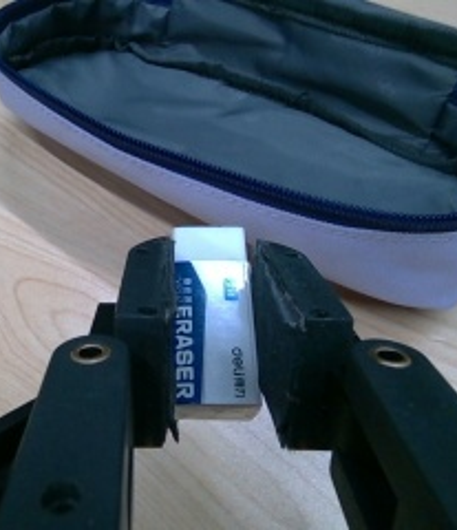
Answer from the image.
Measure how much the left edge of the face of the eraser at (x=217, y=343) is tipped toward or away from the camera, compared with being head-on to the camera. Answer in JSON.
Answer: {"direction": "toward", "degrees": 3}
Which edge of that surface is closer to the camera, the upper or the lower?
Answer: lower
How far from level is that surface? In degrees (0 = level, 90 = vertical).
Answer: 8°
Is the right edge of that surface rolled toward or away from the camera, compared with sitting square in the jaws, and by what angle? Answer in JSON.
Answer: {"direction": "toward", "degrees": 2}
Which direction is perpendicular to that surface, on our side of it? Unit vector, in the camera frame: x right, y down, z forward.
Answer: (0.06, -0.49, -0.87)
